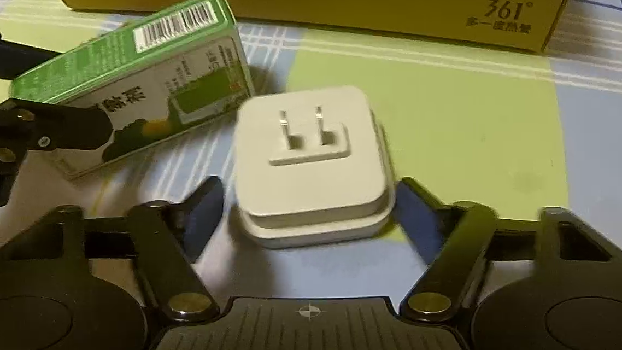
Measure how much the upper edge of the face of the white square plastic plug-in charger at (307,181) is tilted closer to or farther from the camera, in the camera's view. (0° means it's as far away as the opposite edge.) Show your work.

Normal (right, down, forward): (-0.08, -0.32, -0.94)
Result: 18 degrees farther.

